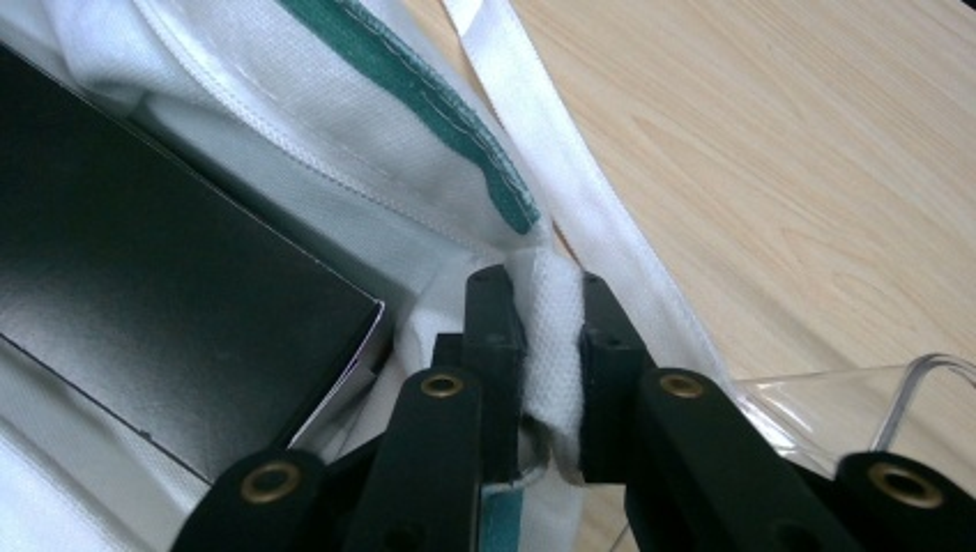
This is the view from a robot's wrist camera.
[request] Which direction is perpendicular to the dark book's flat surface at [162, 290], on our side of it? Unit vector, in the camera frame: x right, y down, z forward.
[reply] (0.12, -0.26, -0.96)
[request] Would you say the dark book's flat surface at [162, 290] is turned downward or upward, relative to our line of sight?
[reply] Upward
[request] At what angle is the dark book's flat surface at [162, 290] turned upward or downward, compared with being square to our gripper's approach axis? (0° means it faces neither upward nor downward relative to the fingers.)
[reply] 33 degrees upward
